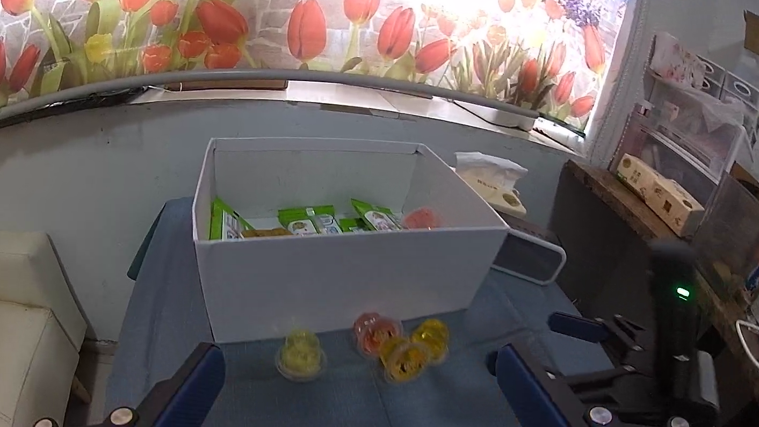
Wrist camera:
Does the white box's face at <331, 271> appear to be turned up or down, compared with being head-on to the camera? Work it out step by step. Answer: Normal (right, down, forward): [0.35, 0.56, -0.75]
Result: Down.
